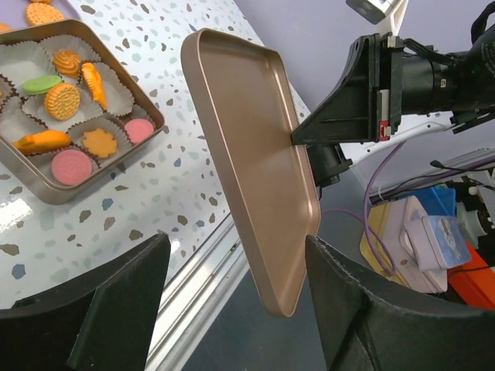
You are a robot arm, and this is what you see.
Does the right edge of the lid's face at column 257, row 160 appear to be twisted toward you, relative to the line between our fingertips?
No

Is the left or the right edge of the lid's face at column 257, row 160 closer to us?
Left

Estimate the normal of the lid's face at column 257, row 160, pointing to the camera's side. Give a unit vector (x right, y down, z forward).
[0.89, -0.22, -0.41]

